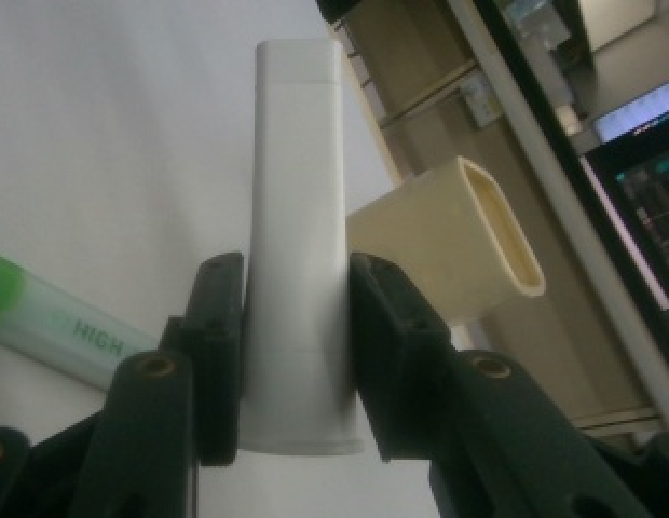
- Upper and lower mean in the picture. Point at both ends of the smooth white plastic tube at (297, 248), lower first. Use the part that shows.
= (293, 453) and (301, 40)
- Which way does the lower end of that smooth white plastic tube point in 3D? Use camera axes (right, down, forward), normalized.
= [0.00, 0.97, -0.26]
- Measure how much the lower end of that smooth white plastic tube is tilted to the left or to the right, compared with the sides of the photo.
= To the left by 1°
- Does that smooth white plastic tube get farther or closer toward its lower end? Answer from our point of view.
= Closer
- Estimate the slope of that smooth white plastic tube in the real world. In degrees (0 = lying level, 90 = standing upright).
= 15°
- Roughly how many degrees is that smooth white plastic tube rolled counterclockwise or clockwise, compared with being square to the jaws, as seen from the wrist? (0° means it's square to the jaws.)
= Clockwise by 3°
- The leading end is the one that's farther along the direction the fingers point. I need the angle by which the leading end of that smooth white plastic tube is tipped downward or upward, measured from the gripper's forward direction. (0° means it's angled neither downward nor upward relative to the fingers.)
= Upward by 57°
